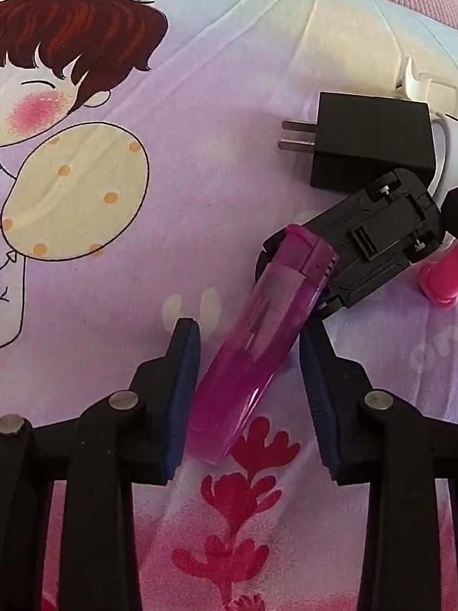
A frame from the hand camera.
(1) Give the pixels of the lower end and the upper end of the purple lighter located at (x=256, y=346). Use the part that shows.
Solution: (x=192, y=455) and (x=316, y=233)
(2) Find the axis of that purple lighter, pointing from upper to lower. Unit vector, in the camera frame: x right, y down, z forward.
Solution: [-0.49, 0.87, -0.01]
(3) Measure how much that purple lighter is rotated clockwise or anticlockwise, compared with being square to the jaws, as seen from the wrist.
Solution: 32° clockwise.
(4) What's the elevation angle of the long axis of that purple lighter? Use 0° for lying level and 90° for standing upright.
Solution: 17°.
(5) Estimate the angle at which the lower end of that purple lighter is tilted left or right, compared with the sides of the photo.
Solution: 29° left.
